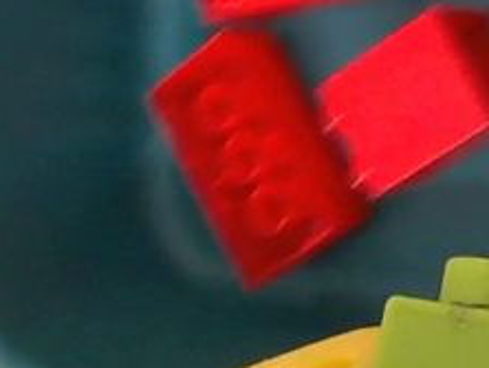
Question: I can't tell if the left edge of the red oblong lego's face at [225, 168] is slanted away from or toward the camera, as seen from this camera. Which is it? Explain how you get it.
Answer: Normal (right, down, forward): [-0.61, 0.16, -0.77]
Result: Away.

